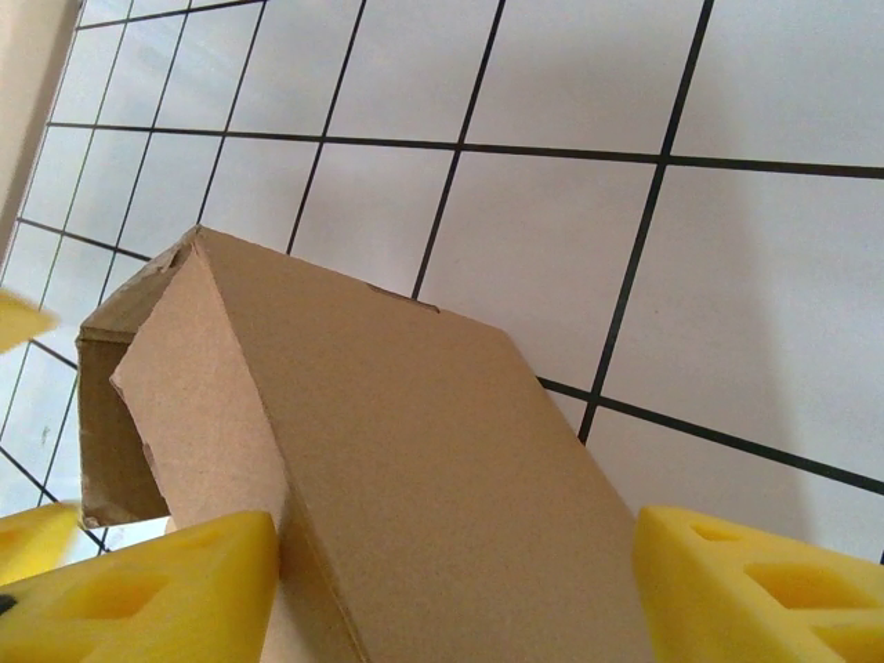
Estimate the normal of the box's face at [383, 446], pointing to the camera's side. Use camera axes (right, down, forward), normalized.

[0.67, -0.66, -0.34]

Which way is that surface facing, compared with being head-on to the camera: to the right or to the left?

Right.

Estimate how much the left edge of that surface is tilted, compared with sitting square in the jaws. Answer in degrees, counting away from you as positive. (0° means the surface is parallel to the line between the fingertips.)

-43

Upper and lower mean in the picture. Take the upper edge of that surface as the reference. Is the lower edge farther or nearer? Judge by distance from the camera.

Nearer.

